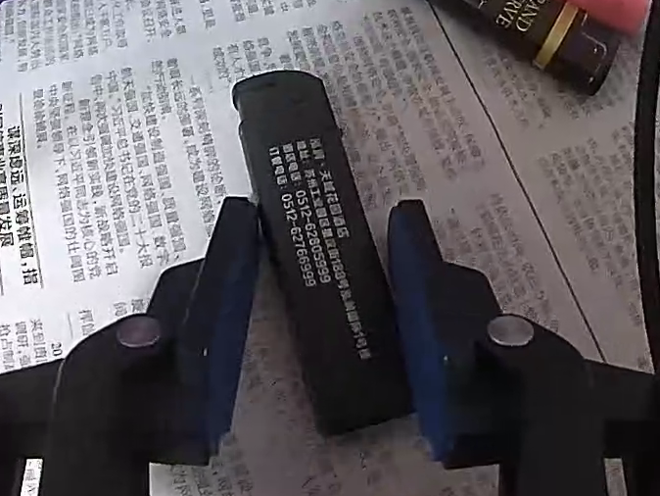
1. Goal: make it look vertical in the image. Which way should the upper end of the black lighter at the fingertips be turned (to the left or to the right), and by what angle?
turn it 15° right
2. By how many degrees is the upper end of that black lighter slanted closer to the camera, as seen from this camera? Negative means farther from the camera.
-17
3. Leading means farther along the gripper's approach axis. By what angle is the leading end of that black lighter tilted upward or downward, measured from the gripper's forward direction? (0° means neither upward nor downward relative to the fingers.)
41° up
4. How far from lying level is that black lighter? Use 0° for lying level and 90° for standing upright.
0°
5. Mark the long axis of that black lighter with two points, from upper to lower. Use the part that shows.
x=275, y=69 and x=371, y=427
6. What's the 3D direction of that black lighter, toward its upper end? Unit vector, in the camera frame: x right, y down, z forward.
x=-0.25, y=-0.93, z=0.26
